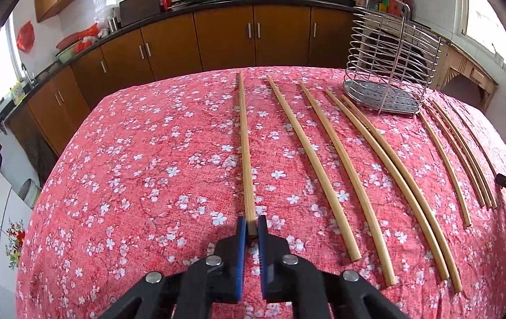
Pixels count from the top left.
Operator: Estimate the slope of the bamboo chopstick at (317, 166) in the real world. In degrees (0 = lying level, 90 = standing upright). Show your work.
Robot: Ends: upper (266, 76); lower (356, 260)
Axis, lower to upper (right, down, forward): (-0.18, -0.72, 0.67)
Up: (-0.04, -0.67, -0.74)
Result: 0°.
